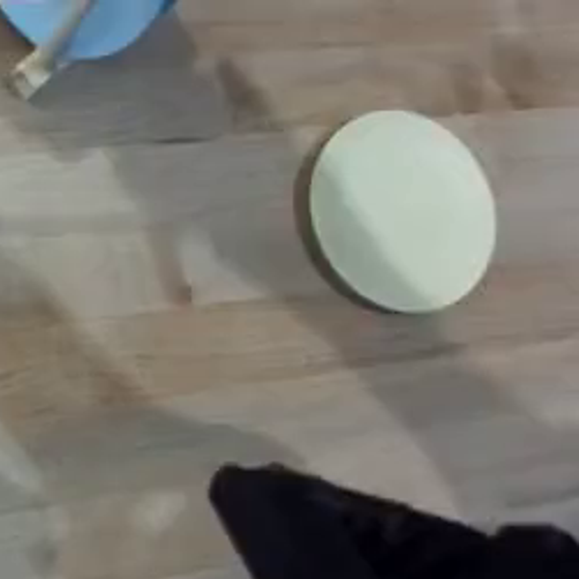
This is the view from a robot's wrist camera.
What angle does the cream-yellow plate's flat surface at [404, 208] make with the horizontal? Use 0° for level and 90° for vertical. 1 degree
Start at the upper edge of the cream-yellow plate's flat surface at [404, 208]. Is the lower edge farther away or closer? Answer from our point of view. Closer
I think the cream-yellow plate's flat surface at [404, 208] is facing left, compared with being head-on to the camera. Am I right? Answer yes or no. No
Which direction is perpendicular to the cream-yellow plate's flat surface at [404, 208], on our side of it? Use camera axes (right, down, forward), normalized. (0.58, -0.25, -0.77)
